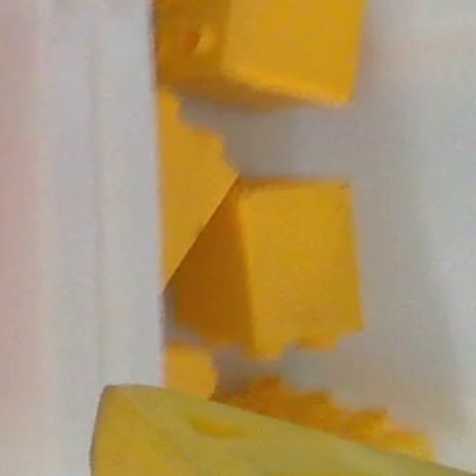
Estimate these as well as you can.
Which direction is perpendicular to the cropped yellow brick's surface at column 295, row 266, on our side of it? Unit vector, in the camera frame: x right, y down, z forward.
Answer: (0.62, 0.08, -0.78)
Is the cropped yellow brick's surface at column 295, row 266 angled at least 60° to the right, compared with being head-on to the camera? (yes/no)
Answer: No
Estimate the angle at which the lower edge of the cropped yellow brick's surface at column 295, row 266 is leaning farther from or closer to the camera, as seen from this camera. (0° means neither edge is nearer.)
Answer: 8° farther from the camera
